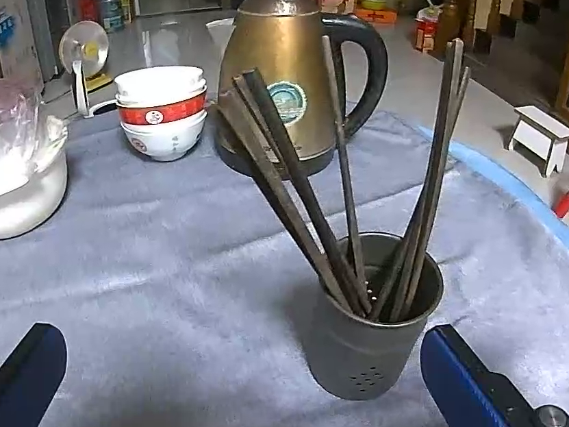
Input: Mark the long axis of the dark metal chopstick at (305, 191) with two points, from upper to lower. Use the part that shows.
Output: (245, 71) and (360, 313)
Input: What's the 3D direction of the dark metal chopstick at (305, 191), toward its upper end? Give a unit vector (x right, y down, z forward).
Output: [-0.39, -0.73, -0.56]
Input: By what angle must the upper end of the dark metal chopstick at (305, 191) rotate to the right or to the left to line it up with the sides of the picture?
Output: turn it to the right by 25°
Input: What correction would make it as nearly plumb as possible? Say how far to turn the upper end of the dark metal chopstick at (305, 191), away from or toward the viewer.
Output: turn it away from the viewer by 2°
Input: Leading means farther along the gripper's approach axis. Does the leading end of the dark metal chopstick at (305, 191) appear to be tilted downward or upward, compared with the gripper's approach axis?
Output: downward
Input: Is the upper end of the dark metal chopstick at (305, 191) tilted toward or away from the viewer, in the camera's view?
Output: toward the viewer
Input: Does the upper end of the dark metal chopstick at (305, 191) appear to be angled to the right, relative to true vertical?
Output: no
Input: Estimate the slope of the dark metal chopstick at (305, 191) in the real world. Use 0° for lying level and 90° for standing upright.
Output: 65°
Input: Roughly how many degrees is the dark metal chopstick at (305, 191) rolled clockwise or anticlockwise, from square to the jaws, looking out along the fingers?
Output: anticlockwise by 28°
